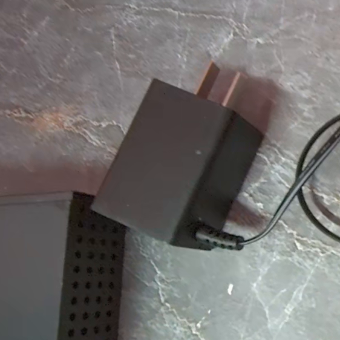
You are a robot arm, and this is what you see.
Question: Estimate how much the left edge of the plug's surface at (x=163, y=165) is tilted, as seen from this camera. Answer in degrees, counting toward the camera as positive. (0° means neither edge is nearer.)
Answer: -36

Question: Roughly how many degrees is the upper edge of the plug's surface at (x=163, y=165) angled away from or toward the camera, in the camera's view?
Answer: 18° away from the camera.

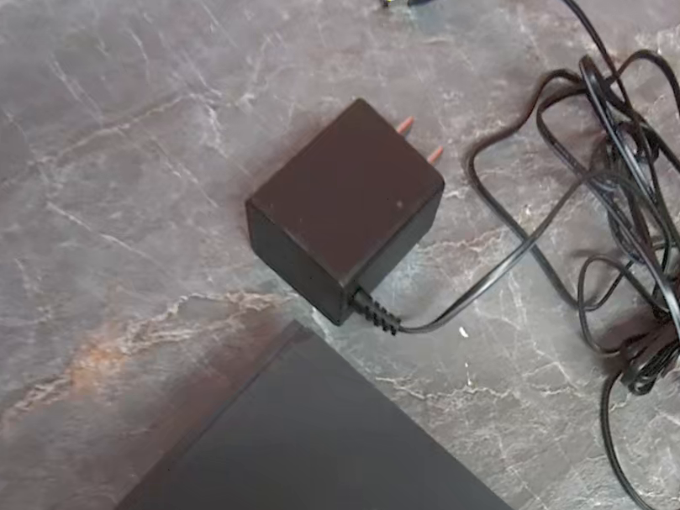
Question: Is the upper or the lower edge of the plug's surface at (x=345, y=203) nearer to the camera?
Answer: The lower edge.

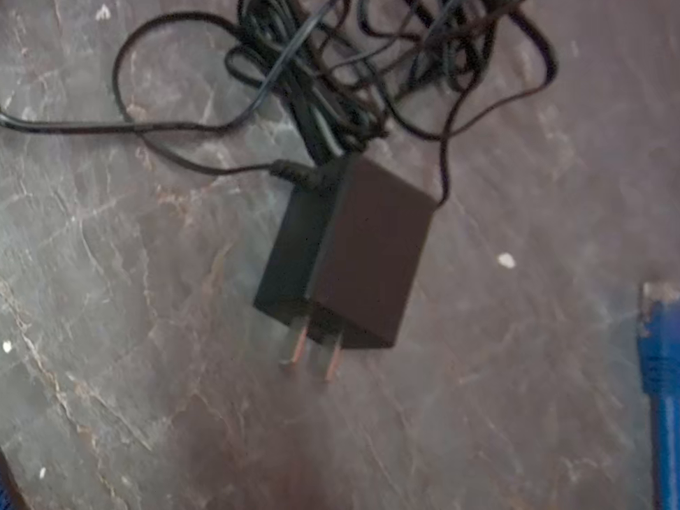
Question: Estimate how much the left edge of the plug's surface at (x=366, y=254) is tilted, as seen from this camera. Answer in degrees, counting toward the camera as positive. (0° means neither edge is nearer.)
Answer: 46

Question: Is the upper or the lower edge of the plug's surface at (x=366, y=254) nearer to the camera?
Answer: The lower edge.

